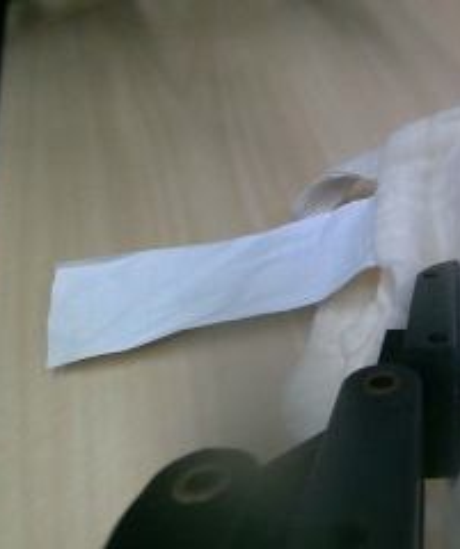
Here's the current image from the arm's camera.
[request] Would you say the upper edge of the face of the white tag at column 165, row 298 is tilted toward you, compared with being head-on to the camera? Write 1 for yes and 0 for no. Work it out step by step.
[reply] Normal (right, down, forward): [-0.49, -0.45, -0.74]
Result: 0
